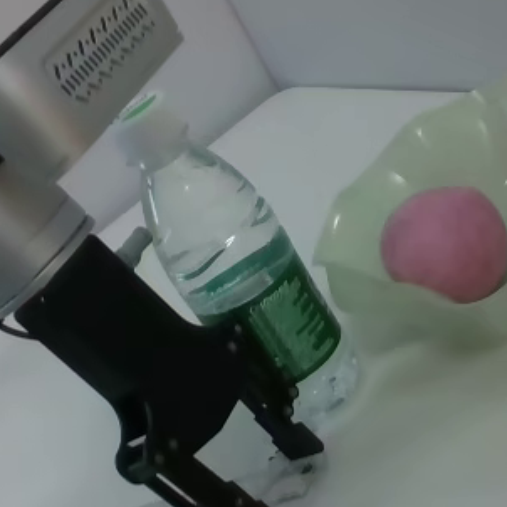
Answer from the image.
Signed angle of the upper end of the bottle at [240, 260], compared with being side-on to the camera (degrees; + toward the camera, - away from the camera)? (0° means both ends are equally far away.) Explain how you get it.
Ends: upper [123, 111]; lower [351, 401]
Axis, lower to upper (right, down, forward): x=-0.60, y=-0.76, z=-0.25
Result: 15
